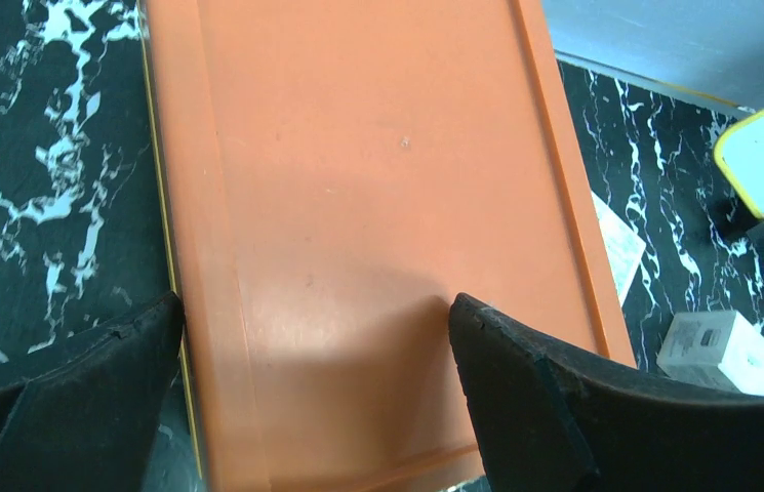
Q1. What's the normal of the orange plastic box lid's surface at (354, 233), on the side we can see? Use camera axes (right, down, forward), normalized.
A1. [0.52, -0.19, -0.83]

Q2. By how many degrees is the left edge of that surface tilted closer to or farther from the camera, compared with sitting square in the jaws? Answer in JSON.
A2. {"direction": "closer", "degrees": 24}

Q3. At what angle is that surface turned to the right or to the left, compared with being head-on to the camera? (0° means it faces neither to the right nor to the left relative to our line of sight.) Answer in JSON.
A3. {"direction": "right", "degrees": 29}

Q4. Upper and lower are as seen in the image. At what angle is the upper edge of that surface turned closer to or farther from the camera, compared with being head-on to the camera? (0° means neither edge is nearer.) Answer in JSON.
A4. {"direction": "farther", "degrees": 14}

